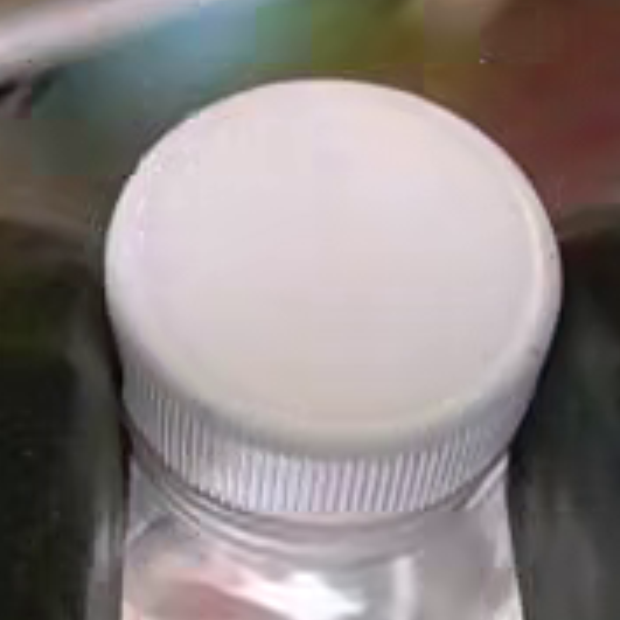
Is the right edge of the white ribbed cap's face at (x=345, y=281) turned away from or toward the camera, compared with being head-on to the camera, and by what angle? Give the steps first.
Normal (right, down, forward): (0.03, -0.48, -0.88)
Result: away by 3°
